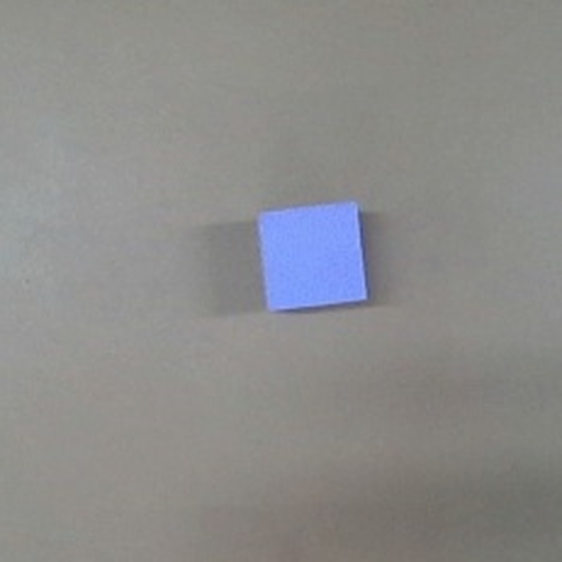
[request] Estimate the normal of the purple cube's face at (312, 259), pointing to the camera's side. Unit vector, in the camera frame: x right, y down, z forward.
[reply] x=0.05, y=0.02, z=-1.00
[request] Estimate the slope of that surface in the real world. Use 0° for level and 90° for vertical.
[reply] 1°
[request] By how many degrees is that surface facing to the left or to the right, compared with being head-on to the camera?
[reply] Right by 5°
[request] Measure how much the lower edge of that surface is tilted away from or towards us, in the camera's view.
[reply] 0°
